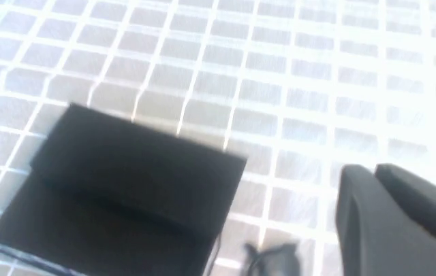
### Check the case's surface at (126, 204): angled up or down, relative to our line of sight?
up

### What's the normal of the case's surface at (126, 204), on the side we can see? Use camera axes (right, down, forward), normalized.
(0.00, -0.48, -0.88)

